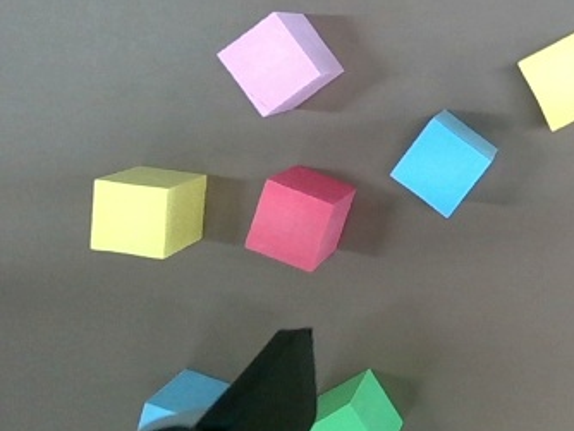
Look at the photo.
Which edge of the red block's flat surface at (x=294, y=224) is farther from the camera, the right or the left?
left
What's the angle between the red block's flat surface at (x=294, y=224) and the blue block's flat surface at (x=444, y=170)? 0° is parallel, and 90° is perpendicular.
1°
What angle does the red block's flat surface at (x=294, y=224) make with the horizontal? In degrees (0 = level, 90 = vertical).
2°
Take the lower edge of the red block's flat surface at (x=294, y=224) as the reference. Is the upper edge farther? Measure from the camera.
no
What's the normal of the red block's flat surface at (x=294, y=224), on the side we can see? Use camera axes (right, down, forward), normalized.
(-0.41, 0.26, -0.87)
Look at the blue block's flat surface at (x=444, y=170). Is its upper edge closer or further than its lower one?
closer
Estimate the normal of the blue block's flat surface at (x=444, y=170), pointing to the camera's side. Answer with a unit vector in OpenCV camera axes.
(-0.40, 0.25, -0.88)
